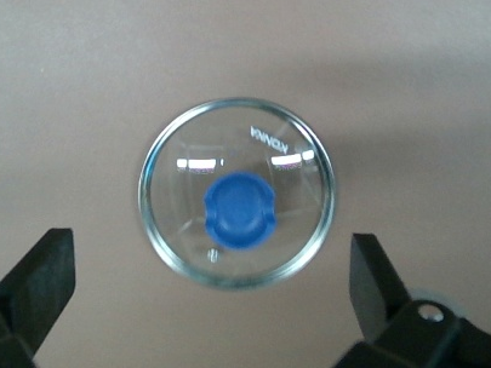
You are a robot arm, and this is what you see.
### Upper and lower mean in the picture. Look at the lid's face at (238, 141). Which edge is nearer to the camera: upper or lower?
upper

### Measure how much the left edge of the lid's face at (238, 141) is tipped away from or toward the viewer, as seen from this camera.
toward by 2 degrees

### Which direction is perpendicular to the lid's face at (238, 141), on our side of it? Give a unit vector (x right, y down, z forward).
(0.05, 0.25, -0.97)

